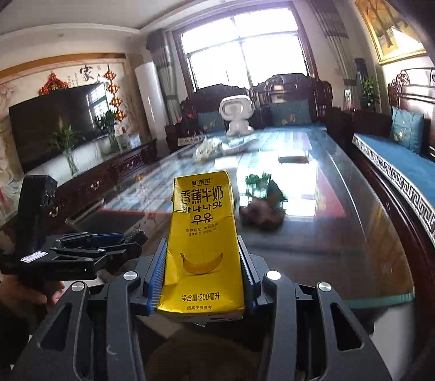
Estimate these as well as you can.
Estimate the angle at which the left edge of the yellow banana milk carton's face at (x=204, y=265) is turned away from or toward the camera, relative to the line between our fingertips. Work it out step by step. Normal (right, down, forward): (-0.18, -0.74, -0.65)
Line between the fingertips: (0.99, 0.00, 0.10)
Result: 15° away from the camera
